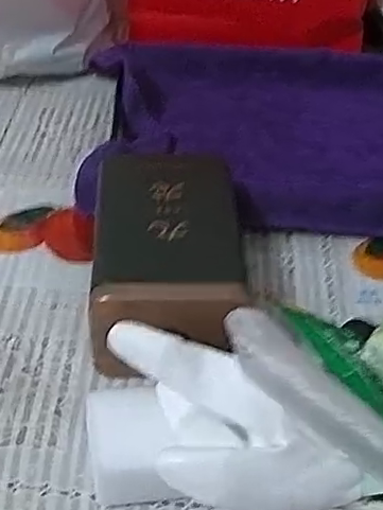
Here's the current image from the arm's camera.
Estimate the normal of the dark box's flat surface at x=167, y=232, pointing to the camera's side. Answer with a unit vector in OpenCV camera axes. x=0.04, y=-0.71, z=-0.70
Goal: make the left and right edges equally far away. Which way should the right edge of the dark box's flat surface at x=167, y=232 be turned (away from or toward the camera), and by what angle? turn it toward the camera by 2°
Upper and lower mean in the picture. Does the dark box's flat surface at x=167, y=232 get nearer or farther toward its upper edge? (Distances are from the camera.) farther
